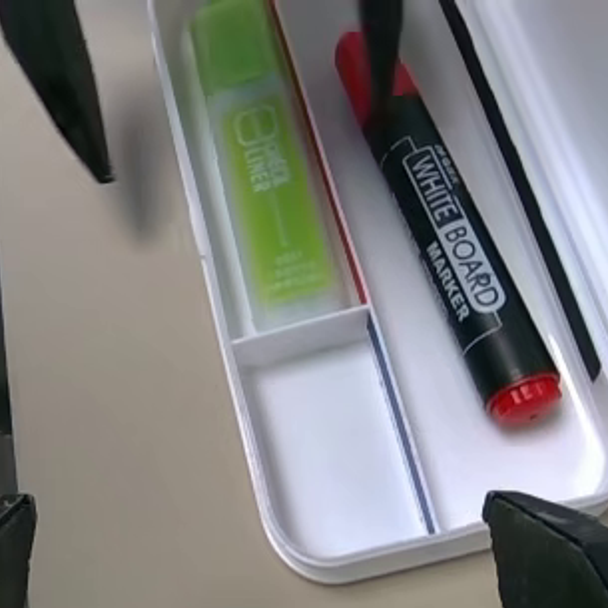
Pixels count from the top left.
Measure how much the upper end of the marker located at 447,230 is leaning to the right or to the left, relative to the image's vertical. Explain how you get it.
Ends: upper 353,29; lower 535,420
Result: 25 degrees left
